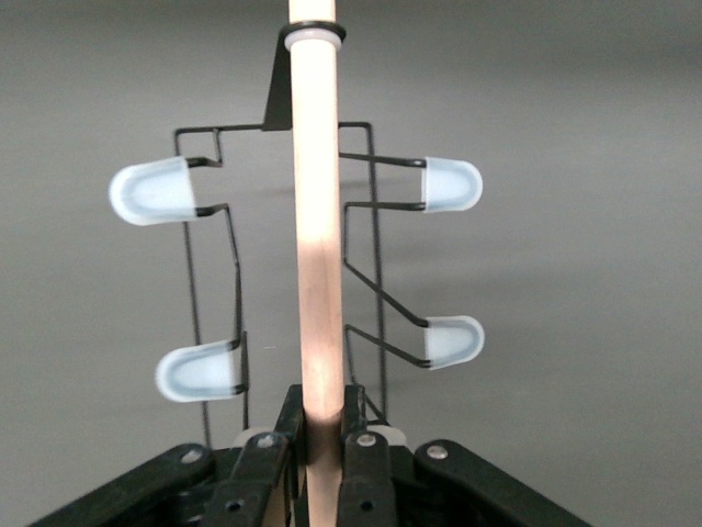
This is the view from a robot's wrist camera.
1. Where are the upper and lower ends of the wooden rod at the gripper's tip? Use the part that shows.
(313, 39) and (326, 526)
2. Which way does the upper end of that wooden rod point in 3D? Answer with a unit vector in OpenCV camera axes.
x=-0.02, y=-0.99, z=-0.12
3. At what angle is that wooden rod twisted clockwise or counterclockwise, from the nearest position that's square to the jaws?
0 degrees
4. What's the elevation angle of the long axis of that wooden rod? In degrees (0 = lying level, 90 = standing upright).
1 degree
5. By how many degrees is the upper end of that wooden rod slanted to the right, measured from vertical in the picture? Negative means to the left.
-2
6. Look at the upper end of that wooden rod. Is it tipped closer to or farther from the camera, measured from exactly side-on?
closer to the camera
